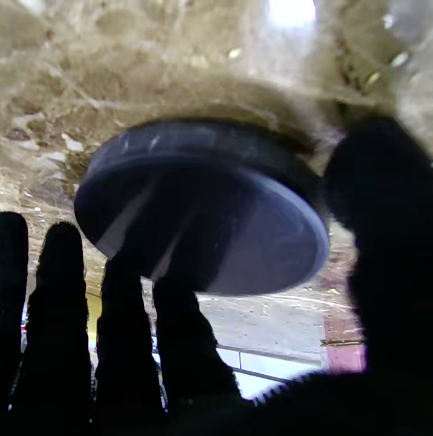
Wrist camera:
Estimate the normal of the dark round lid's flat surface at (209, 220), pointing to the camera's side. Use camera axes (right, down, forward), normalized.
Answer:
(-0.08, 0.75, -0.65)
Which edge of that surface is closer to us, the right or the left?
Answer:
the right edge
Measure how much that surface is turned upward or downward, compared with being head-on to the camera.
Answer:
50° downward
